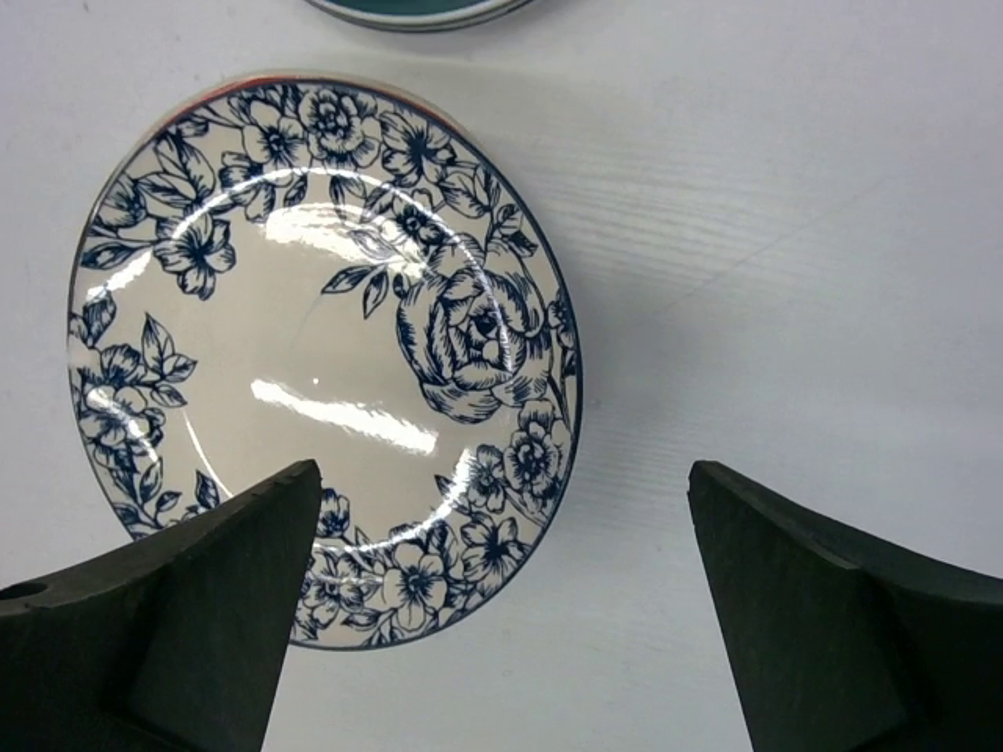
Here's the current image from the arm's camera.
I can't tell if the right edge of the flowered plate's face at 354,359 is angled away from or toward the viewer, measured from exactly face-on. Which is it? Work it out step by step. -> Normal (right, down, forward): x=-0.27, y=0.14, z=-0.95
Result: Toward the viewer
